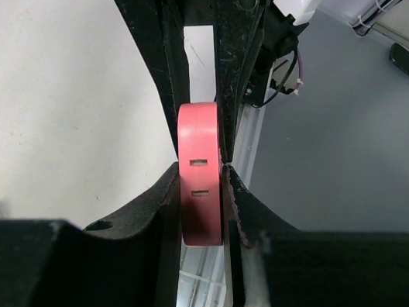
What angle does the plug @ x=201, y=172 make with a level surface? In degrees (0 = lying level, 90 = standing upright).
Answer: 18 degrees
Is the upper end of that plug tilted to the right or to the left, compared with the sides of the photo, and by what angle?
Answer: to the left by 2 degrees
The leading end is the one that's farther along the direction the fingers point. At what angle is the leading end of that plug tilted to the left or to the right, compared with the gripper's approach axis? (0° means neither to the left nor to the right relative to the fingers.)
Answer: to the left by 3 degrees
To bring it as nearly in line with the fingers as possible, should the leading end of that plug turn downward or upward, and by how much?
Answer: turn it downward by 36 degrees
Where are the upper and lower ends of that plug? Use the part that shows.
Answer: x=199, y=102 and x=203, y=247
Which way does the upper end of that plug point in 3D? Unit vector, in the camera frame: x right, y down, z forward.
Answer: (-0.03, -1.00, 0.01)
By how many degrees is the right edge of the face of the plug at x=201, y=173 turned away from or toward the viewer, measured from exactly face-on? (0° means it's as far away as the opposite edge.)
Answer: toward the viewer by 2 degrees
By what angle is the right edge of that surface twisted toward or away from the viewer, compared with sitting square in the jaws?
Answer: away from the viewer by 1 degree
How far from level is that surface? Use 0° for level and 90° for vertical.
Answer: 27 degrees
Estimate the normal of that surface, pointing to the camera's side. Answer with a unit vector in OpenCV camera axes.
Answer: (-0.03, -0.01, -1.00)
